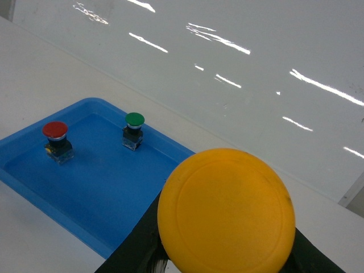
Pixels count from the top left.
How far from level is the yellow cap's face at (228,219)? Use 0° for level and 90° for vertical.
30 deg

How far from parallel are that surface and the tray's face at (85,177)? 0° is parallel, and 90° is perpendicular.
29 deg

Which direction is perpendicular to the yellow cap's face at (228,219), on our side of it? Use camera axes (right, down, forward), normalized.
[-0.02, -0.39, -0.92]

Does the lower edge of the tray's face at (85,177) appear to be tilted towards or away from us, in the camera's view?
towards

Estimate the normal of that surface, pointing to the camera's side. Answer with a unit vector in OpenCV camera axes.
[0.24, -0.72, -0.65]

